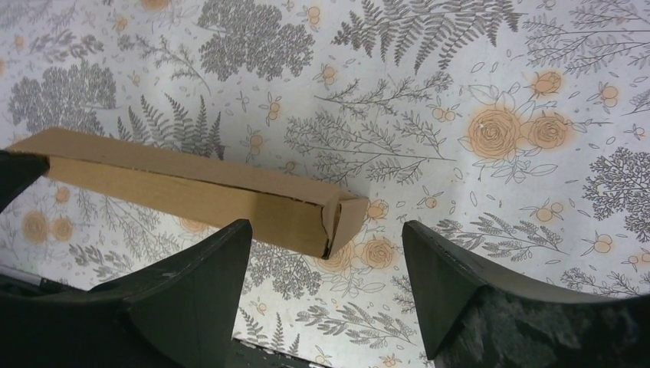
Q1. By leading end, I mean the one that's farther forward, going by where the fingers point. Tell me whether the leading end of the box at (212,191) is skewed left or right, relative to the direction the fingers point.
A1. Left

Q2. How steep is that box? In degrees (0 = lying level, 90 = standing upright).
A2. 1 deg

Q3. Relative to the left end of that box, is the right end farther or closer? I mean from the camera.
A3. Closer

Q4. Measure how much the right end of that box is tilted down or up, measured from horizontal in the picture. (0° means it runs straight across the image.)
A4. 14 deg down

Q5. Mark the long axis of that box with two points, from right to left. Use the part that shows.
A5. (361,229) and (9,139)

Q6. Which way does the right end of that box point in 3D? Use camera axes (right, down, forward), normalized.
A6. [0.95, 0.22, -0.22]

